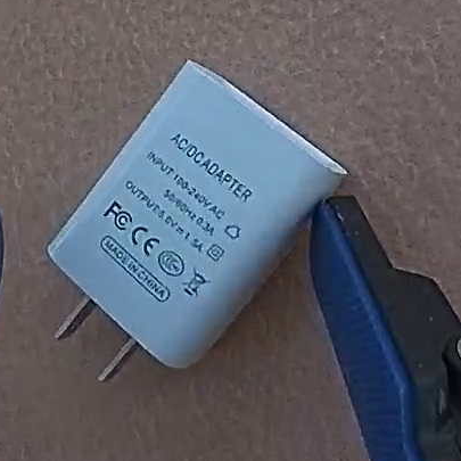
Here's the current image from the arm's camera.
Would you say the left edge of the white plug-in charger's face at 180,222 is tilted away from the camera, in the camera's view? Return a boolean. true
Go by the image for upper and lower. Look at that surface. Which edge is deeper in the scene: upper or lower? upper
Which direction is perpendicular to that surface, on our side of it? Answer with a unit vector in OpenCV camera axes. [-0.51, -0.17, -0.84]
